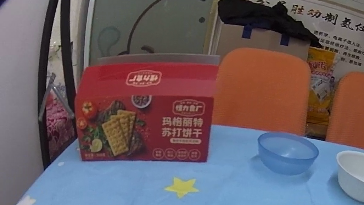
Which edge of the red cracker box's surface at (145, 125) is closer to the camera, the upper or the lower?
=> upper
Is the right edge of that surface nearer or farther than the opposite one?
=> nearer
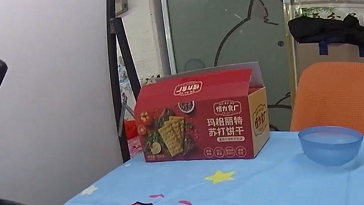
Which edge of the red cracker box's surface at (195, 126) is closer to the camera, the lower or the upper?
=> upper
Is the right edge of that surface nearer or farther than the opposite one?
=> nearer
